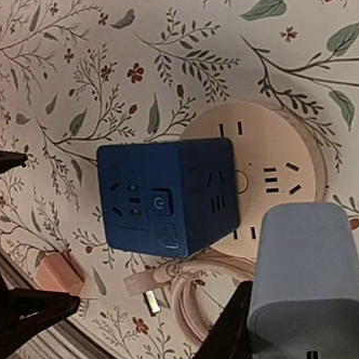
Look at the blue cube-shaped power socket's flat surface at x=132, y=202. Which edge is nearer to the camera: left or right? Right
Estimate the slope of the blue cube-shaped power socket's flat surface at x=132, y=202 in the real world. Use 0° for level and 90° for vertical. 1 degree
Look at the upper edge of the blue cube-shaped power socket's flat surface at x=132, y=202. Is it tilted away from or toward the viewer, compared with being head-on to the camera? Toward
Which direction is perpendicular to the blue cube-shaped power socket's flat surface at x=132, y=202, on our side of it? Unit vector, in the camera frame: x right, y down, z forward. x=-0.57, y=0.13, z=-0.81
